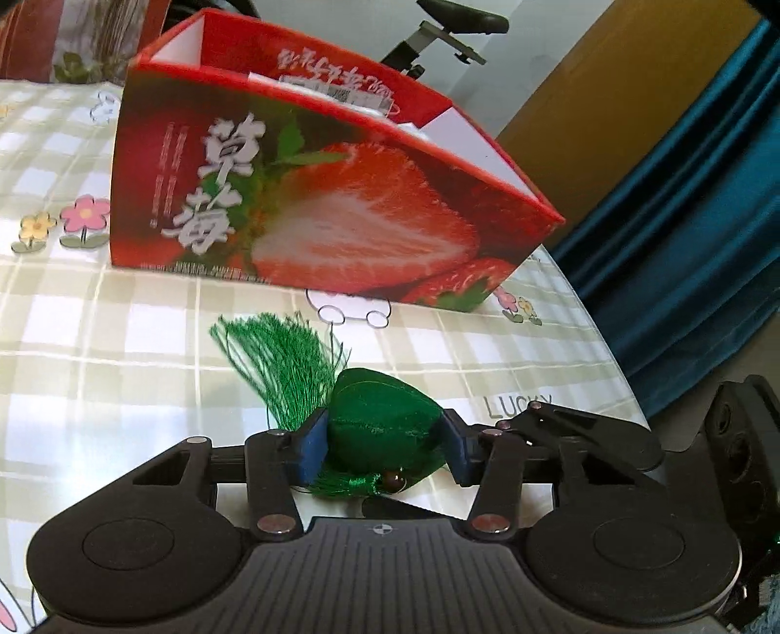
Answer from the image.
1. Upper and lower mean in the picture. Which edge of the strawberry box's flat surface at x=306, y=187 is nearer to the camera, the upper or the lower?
the upper edge
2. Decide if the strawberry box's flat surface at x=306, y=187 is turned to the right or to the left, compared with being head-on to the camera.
to the right
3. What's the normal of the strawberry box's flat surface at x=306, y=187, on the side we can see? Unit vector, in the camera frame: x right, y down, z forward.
[0.27, 0.80, -0.54]
